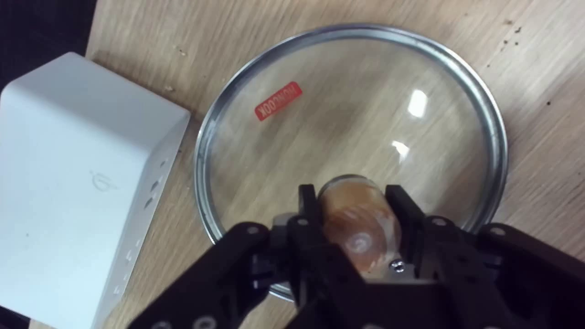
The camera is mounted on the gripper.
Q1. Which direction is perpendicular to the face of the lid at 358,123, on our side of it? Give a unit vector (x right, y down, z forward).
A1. x=-0.13, y=0.41, z=-0.90

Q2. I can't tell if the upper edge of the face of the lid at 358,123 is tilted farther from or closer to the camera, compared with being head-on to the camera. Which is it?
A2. closer

